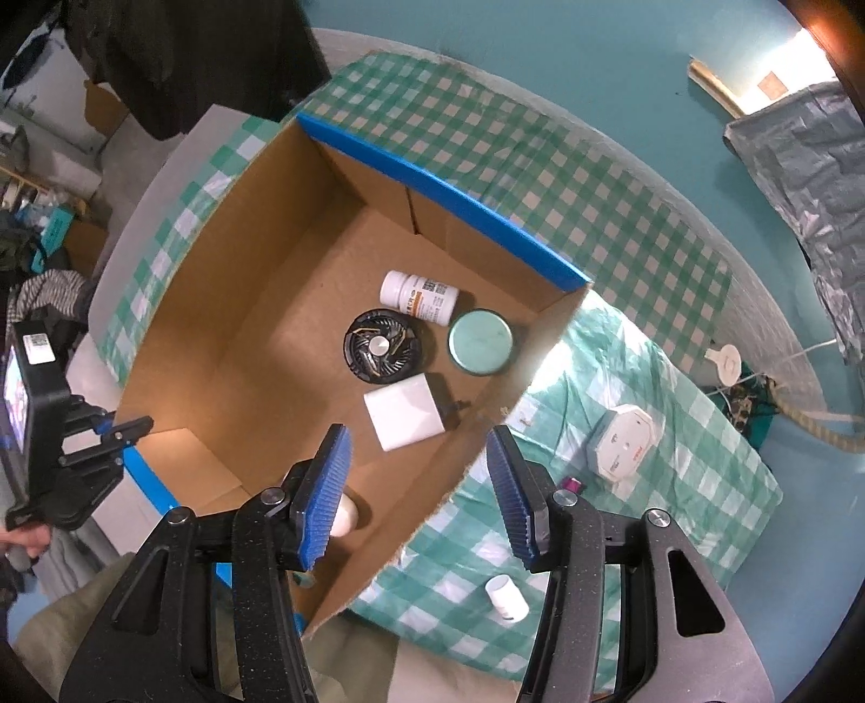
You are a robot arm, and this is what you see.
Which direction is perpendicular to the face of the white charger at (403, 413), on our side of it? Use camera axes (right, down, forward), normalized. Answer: x=-0.05, y=-0.08, z=-1.00
